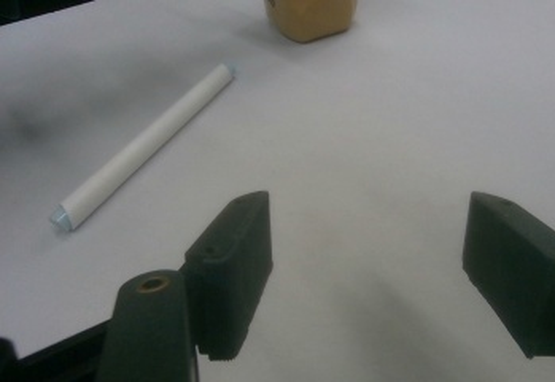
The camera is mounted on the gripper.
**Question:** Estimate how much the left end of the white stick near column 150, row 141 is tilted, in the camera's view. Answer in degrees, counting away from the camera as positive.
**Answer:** -27

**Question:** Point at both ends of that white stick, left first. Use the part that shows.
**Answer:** column 57, row 225 and column 229, row 68

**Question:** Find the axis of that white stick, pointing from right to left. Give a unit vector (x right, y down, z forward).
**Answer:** [-0.48, 0.71, -0.51]

